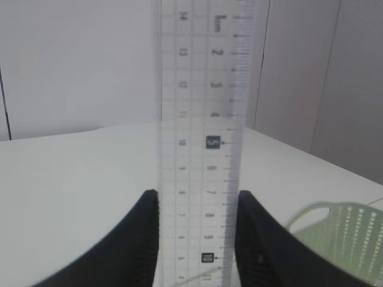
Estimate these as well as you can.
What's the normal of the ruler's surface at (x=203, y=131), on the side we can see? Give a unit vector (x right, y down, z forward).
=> [-0.04, 0.41, -0.91]
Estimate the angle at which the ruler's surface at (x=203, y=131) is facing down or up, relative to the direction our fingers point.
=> 1 deg down.
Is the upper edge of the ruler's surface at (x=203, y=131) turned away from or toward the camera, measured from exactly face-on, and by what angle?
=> 22 deg toward the camera.
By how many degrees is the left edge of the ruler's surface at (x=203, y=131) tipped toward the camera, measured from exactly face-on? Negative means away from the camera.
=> 0
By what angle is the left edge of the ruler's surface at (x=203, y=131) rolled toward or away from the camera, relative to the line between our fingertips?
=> 2 deg away from the camera.
